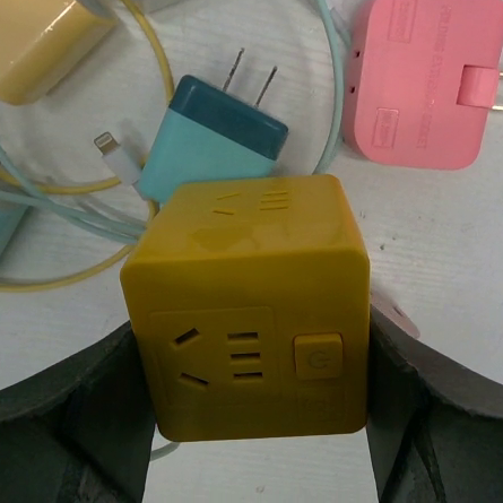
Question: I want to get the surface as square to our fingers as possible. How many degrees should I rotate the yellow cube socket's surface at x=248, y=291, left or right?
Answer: 0 degrees

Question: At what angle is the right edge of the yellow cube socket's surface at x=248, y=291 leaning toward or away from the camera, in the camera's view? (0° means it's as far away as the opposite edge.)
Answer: 4 degrees toward the camera

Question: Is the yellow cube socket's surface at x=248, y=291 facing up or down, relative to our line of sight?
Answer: down

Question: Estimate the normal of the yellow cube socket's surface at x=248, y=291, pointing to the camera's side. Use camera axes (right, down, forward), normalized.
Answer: [-0.06, 0.43, -0.90]

